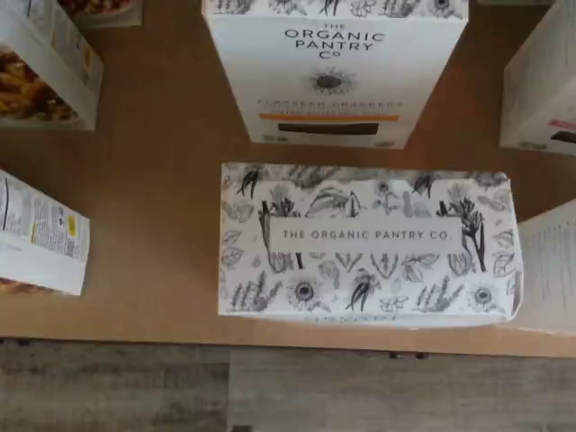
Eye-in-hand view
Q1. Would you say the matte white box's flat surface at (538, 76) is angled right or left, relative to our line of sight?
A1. Left.

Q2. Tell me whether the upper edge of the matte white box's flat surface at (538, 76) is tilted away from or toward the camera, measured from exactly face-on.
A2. Away.

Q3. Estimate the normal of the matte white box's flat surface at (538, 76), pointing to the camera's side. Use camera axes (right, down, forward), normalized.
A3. [-0.99, -0.09, 0.08]

